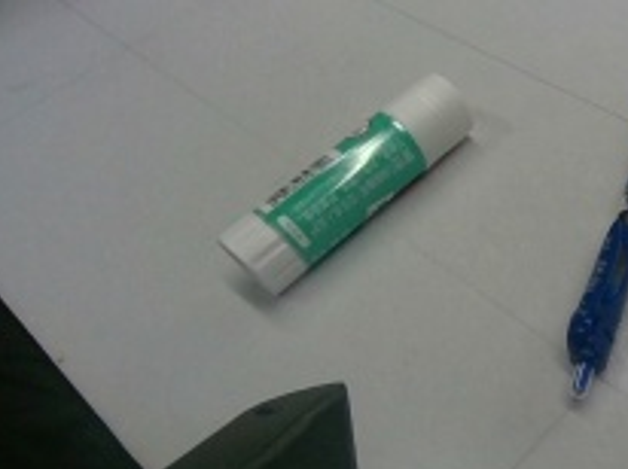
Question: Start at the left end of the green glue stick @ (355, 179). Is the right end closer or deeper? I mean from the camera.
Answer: Deeper

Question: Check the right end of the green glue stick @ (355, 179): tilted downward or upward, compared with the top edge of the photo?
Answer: Upward

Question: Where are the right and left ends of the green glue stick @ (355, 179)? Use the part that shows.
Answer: (459, 94) and (246, 269)

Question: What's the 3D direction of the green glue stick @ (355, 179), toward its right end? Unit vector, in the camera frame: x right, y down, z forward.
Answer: [0.73, -0.66, 0.17]

